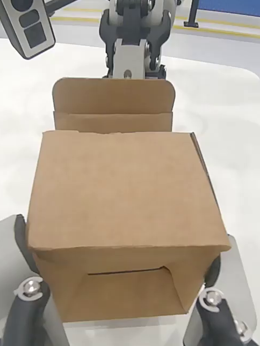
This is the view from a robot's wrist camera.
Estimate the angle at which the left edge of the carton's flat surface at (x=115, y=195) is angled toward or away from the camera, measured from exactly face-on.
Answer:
1 deg toward
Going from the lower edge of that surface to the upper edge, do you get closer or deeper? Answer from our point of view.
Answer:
Deeper
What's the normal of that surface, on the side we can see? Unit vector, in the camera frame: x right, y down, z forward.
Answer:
[0.06, -0.74, -0.67]
